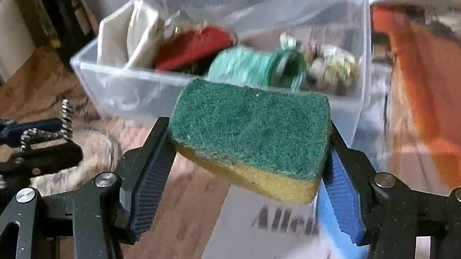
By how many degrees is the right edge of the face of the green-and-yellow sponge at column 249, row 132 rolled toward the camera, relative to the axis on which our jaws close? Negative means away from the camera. 10
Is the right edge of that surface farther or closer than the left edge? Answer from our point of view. Closer.
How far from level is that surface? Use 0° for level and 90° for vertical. 15°.
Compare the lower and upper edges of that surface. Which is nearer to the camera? Lower.
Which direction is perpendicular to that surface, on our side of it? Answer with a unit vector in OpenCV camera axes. (-0.21, -0.47, -0.86)
